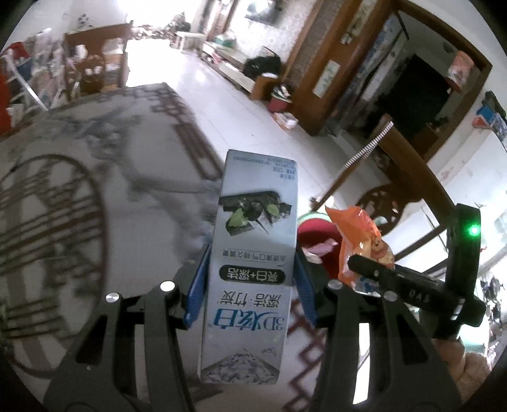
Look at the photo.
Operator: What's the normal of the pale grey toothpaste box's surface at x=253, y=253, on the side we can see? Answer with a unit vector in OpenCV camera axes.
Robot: [0.13, -0.28, -0.95]
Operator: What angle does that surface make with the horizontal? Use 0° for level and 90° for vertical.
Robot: 22°
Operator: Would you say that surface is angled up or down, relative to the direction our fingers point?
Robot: up
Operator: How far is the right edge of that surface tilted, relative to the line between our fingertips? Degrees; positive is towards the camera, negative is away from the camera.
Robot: -6
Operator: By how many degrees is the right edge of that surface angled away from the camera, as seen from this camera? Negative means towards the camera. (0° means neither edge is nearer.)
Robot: 7
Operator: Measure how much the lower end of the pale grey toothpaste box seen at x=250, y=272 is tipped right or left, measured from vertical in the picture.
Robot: 8° left
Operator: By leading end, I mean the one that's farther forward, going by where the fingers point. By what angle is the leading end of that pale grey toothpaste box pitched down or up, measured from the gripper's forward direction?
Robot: 55° up
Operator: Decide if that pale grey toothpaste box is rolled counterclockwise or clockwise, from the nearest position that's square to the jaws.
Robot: clockwise
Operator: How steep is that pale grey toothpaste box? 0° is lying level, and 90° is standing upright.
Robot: 19°
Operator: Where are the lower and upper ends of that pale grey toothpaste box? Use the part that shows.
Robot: x=234, y=387 and x=265, y=153
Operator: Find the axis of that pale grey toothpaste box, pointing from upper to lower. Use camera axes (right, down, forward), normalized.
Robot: [-0.12, 0.94, -0.30]
